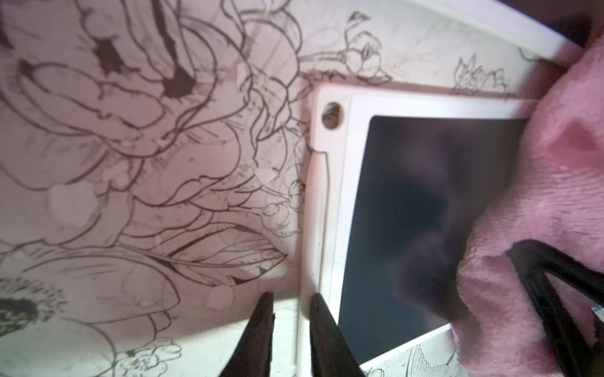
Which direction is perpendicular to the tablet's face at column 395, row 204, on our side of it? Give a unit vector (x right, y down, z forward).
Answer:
(0.35, 0.38, -0.86)
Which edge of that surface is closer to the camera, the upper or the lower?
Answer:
The upper edge
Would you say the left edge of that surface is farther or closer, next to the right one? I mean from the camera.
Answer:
Closer
